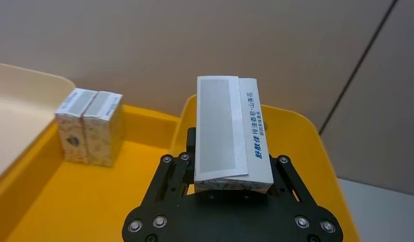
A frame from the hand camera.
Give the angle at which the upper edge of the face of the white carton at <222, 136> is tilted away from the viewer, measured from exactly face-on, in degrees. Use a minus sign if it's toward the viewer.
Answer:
28
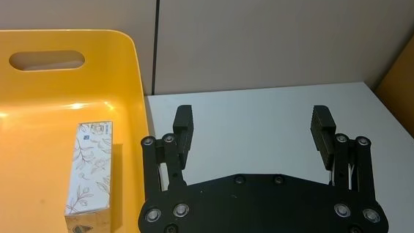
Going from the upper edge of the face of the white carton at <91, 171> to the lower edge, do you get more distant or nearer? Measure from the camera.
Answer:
nearer
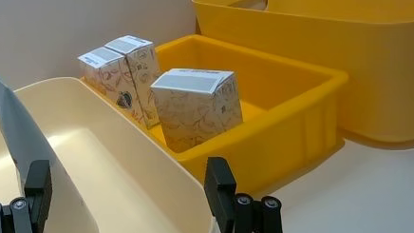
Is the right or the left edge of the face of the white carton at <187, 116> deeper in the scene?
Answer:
left
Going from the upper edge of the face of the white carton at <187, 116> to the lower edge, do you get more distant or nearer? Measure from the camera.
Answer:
more distant
